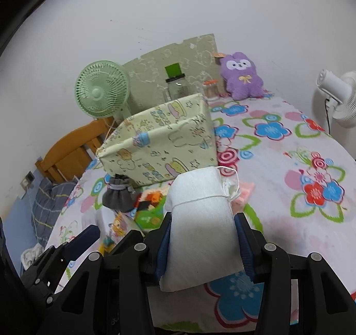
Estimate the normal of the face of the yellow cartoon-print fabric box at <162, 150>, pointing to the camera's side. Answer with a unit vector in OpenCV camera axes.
(-0.06, 0.65, -0.76)
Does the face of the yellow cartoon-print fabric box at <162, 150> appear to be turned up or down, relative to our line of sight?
down
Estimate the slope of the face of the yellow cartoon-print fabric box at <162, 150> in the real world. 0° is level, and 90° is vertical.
88°
